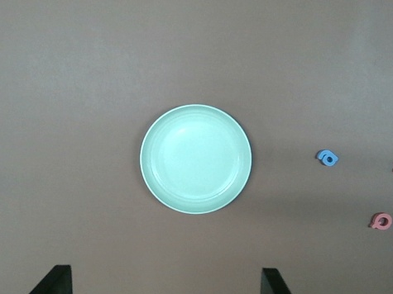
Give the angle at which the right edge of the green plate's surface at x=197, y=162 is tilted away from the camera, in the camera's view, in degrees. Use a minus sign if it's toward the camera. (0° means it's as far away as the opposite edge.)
-1
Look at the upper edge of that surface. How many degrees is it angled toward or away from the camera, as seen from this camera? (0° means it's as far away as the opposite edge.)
9 degrees toward
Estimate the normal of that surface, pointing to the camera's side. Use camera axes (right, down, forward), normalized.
x=-0.01, y=0.11, z=-0.99
